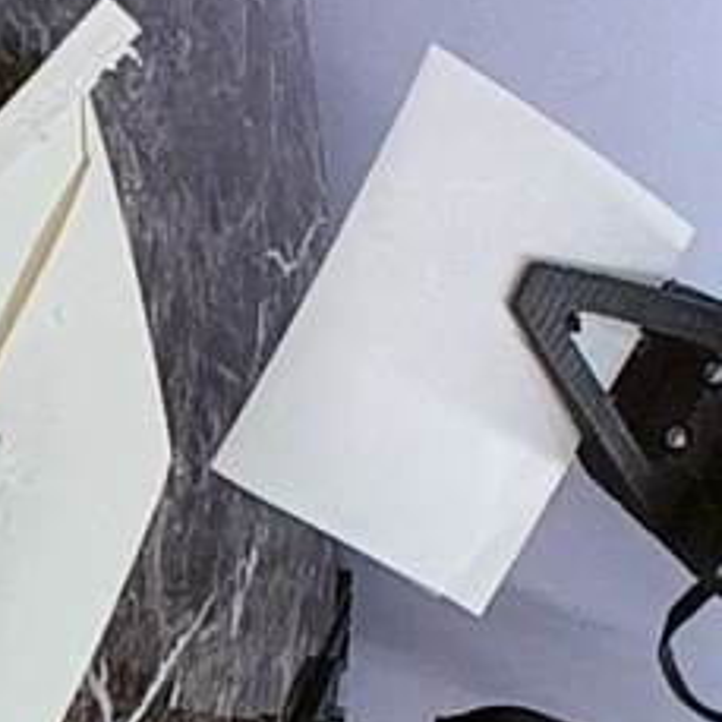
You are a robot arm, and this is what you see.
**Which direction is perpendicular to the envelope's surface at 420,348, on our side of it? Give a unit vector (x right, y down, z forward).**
(0.23, 0.27, -0.93)

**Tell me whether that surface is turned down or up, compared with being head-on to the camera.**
down

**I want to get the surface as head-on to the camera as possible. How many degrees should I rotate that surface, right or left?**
turn it 17 deg left

